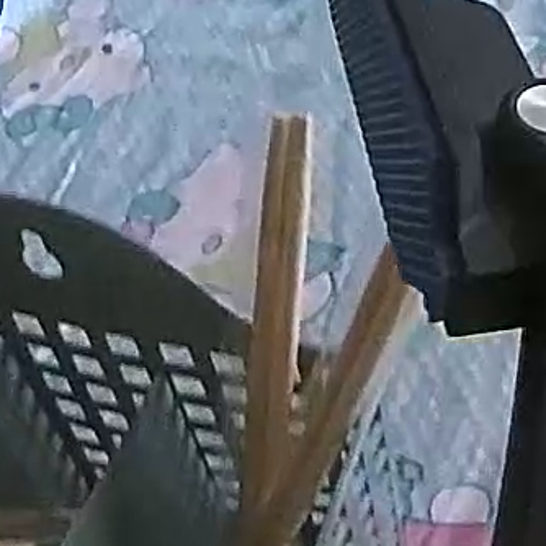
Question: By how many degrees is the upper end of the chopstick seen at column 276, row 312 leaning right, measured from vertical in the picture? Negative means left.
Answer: 5

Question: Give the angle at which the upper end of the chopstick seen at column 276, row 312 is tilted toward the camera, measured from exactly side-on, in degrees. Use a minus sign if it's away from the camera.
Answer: 29

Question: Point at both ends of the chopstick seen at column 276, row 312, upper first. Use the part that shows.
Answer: column 290, row 113 and column 258, row 508

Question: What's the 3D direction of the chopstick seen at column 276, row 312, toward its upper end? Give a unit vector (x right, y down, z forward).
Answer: x=0.05, y=-0.90, z=-0.43

